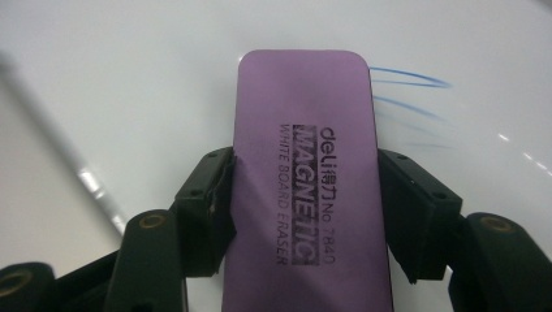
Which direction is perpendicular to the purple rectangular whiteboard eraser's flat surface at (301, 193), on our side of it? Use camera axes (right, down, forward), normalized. (-0.05, -0.25, -0.97)
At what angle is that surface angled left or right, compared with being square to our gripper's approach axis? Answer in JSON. {"direction": "left", "degrees": 4}
